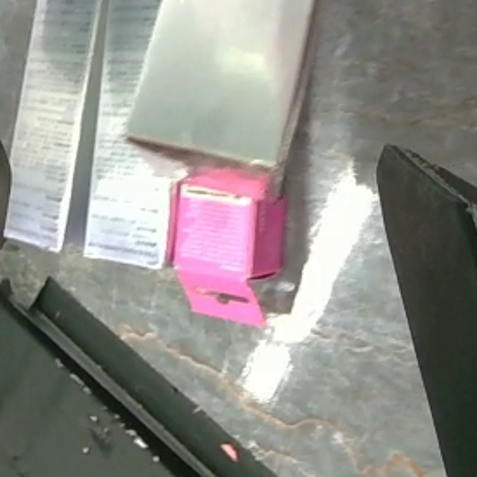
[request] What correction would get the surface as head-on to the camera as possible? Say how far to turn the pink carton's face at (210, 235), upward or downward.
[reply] Turn it up by 4°
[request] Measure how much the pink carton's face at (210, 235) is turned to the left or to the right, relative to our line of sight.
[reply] Left by 30°
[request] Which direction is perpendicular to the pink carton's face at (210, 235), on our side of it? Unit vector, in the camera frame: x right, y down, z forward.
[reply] (-0.47, 0.07, -0.88)
